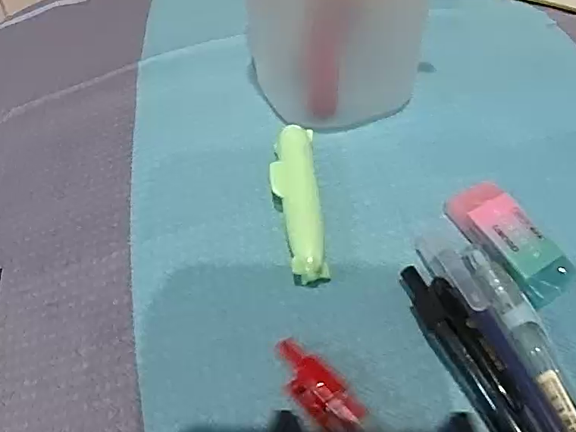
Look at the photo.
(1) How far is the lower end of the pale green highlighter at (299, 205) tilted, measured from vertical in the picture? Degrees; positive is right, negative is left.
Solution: 9
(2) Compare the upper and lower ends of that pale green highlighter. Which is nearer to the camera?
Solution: Lower
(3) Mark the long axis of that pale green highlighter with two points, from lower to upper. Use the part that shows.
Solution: (312, 286) and (288, 125)
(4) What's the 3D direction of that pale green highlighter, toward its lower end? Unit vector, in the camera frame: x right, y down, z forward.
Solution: [0.12, 0.80, -0.59]
